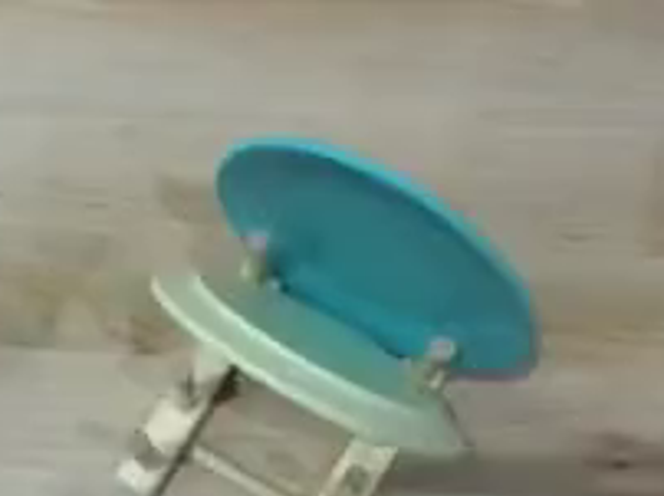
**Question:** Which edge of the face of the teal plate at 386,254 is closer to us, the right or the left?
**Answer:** The right edge

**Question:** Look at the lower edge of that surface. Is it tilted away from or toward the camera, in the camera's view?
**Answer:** Away from the camera

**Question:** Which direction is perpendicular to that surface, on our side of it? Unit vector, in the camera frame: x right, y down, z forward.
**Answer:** [-0.49, 0.74, -0.47]

